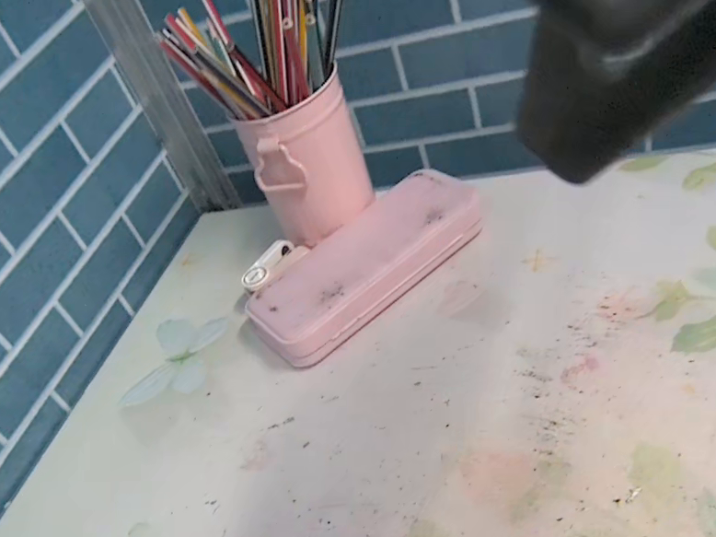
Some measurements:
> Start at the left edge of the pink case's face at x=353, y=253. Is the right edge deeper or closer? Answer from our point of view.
Closer.
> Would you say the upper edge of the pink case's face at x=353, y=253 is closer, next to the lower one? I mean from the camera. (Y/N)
N
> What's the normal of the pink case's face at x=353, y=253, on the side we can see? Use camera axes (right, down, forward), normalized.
x=-0.33, y=-0.79, z=-0.52
